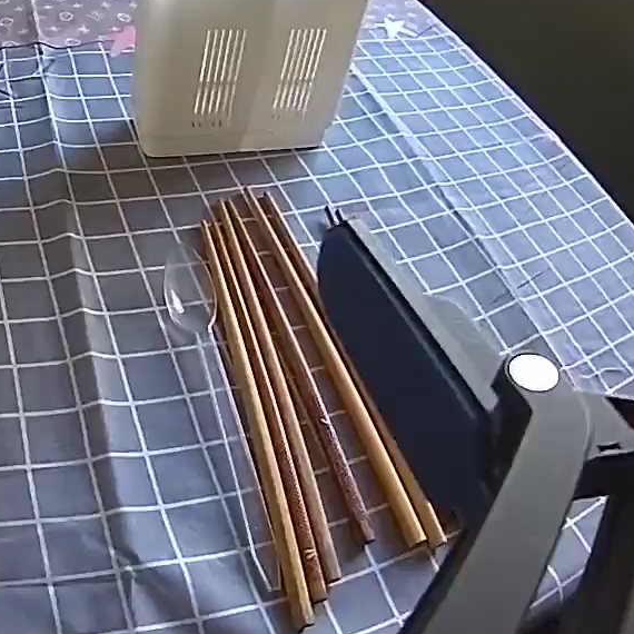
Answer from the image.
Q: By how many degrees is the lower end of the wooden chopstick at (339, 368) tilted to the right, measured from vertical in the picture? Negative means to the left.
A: 24
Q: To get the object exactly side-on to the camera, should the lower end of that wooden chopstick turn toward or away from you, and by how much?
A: turn it 28° away from me
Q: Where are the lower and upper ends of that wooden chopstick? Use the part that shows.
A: (415, 549) and (252, 186)
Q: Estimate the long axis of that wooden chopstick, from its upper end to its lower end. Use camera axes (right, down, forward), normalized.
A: x=0.38, y=0.77, z=-0.51
